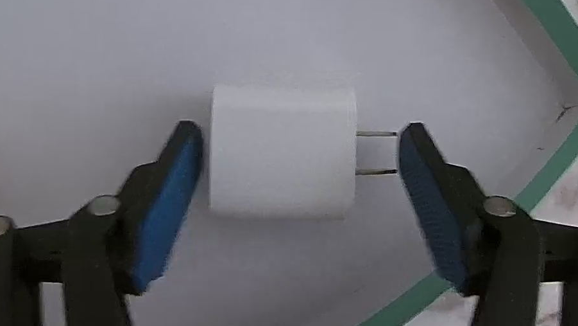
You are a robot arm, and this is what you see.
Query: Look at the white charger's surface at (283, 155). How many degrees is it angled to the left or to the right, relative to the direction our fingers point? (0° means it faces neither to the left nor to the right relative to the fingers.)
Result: 1 deg right
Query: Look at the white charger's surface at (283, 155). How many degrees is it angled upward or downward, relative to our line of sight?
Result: 4 deg down
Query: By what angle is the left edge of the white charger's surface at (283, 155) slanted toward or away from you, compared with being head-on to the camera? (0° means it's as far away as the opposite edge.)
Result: 1 deg away
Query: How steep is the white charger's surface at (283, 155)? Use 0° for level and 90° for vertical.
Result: 3 deg
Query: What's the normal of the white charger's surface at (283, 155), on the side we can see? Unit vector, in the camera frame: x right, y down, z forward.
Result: [-0.01, 0.09, -1.00]
